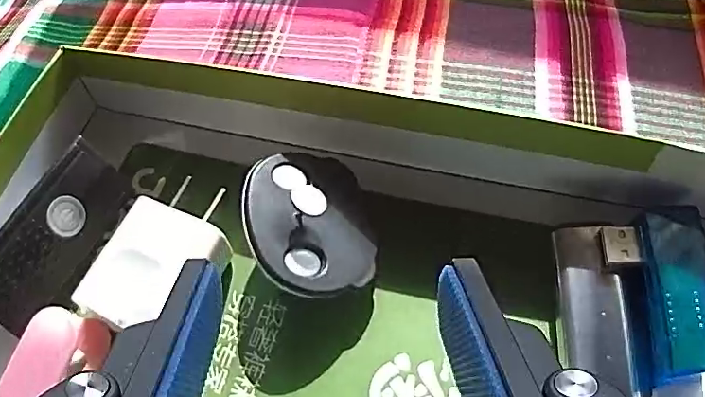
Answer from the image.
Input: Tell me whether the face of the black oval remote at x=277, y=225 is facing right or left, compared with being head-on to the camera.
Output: right
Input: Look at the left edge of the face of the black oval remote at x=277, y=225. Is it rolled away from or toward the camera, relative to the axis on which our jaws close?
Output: toward
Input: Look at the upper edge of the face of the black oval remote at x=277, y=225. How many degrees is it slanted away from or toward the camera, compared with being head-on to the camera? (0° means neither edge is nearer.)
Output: away by 24 degrees
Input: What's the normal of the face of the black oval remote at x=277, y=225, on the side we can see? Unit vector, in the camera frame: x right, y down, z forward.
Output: [0.37, -0.44, -0.82]
